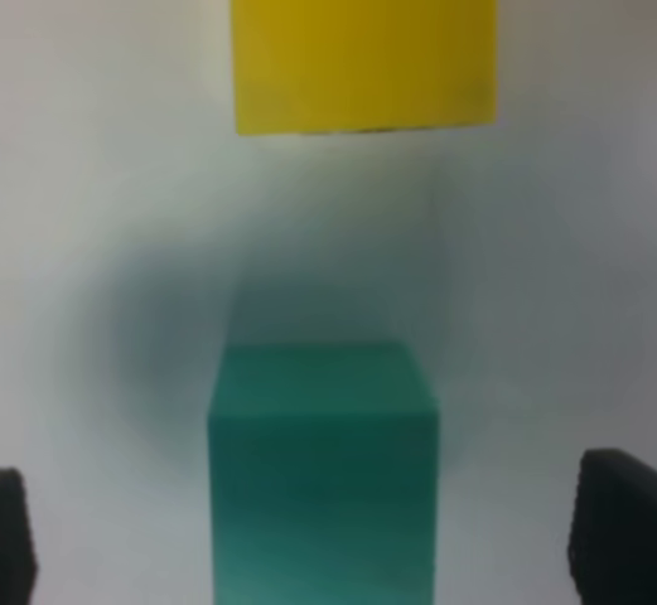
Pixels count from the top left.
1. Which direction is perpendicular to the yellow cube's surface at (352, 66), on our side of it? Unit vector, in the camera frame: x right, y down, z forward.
x=0.09, y=0.25, z=-0.96
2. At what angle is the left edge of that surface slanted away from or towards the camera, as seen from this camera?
7° towards the camera
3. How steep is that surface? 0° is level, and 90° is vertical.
3°
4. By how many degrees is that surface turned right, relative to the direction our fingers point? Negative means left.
-1
